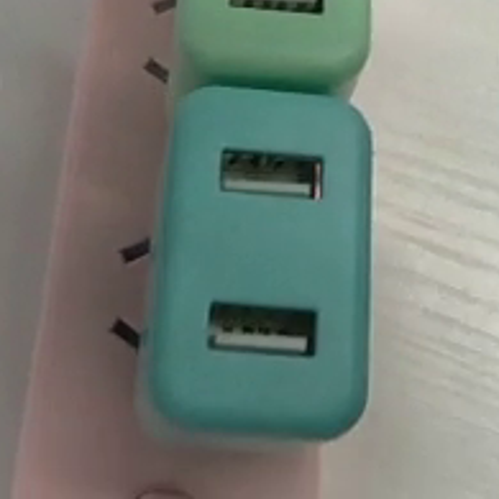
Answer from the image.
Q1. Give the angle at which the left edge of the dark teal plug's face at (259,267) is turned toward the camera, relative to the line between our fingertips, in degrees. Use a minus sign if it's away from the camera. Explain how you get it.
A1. Normal (right, down, forward): x=0.00, y=-0.18, z=-0.98
Line between the fingertips: x=1.00, y=-0.01, z=0.00
Result: 1

